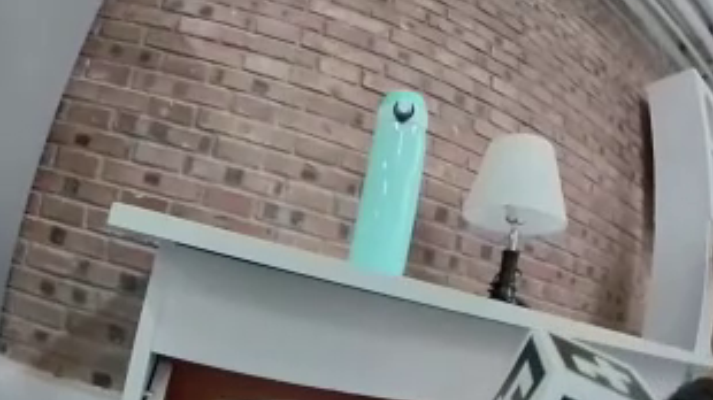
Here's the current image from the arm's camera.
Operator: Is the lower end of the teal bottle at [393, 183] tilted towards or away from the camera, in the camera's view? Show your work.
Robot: Ends: lower [374, 273]; upper [407, 90]
Axis, upper to lower (right, down, forward): (-0.19, 0.97, -0.17)
Result: towards
